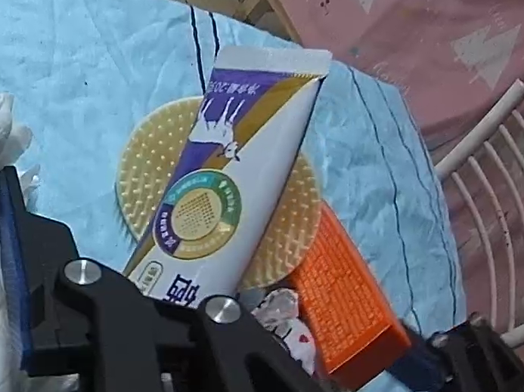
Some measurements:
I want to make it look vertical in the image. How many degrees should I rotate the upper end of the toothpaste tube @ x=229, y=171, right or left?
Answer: Turn it left by 23 degrees.
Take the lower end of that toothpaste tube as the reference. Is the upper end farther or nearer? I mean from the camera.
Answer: Farther.
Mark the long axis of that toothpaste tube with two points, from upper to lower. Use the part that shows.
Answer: x=278, y=30 and x=162, y=304
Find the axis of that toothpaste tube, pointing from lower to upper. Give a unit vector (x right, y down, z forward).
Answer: (0.36, -0.89, 0.27)
